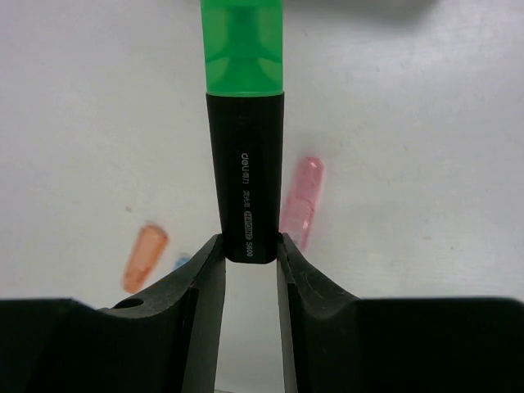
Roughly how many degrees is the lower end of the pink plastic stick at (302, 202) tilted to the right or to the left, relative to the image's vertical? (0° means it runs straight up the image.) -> 14 degrees to the left
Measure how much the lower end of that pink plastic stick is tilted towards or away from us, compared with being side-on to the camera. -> 13 degrees away from us
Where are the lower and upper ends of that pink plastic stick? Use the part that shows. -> (290, 247) and (313, 156)
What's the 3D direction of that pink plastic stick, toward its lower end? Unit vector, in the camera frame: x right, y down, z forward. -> [-0.21, 0.95, 0.23]
